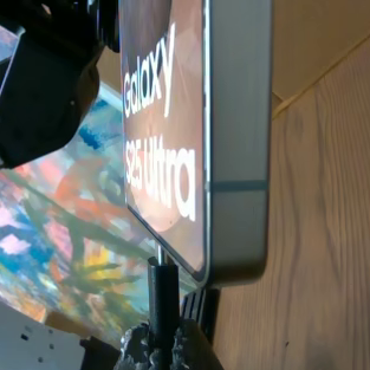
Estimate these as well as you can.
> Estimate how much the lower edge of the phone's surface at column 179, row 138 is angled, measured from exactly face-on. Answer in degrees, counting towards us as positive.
-3
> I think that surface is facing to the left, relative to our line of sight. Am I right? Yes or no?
Yes
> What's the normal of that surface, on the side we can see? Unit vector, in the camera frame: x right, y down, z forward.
(-0.96, 0.04, -0.28)
